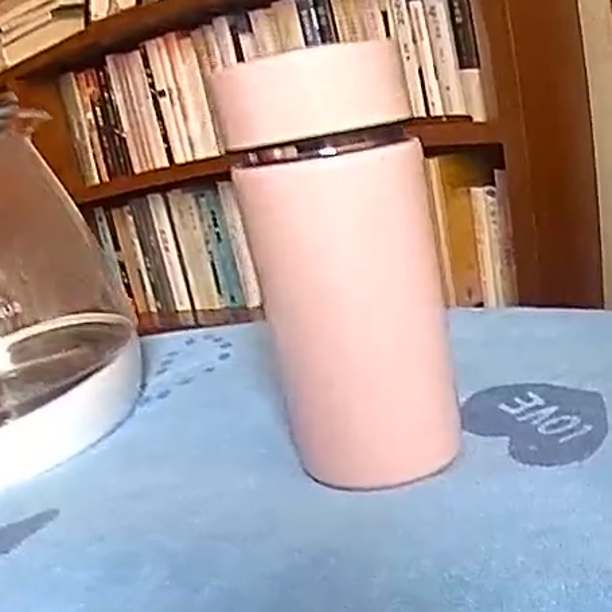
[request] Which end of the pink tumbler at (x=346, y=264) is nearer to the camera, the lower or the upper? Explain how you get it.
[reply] Ends: lower (x=386, y=486); upper (x=300, y=49)
Axis, upper to lower (right, down, forward): [0.20, 0.94, 0.27]
Result: Upper
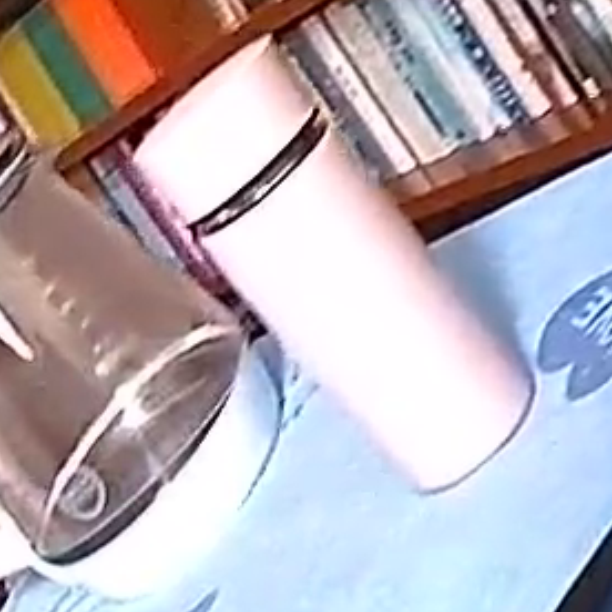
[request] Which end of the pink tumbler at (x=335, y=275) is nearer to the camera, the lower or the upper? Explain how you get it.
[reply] Ends: lower (x=496, y=449); upper (x=184, y=92)
Axis, upper to lower (right, down, forward): [0.67, 0.70, 0.26]
Result: Upper
